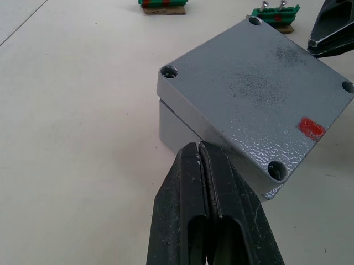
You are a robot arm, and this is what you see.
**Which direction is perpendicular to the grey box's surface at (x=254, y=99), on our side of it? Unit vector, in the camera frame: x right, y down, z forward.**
[0.15, -0.48, -0.86]

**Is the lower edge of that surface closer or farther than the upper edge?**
closer

